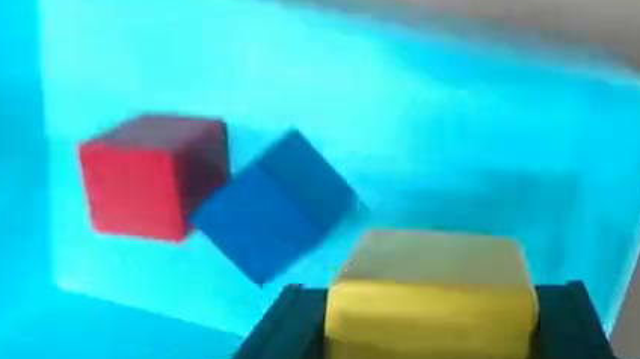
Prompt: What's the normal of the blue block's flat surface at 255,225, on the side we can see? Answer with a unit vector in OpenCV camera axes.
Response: (-0.21, 0.32, -0.92)

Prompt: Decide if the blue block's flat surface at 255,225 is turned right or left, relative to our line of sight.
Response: Left.

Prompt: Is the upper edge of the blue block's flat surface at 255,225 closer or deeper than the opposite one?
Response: Closer.

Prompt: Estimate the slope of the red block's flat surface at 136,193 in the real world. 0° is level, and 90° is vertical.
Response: 1 degree.

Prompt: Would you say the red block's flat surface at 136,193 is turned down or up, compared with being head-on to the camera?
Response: Down.

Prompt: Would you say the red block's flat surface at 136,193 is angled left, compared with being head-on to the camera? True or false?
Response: True.

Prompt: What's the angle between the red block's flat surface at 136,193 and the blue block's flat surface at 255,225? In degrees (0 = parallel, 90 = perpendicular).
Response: 8 degrees.

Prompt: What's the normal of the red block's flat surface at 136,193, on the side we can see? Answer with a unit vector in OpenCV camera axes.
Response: (-0.32, 0.39, -0.86)

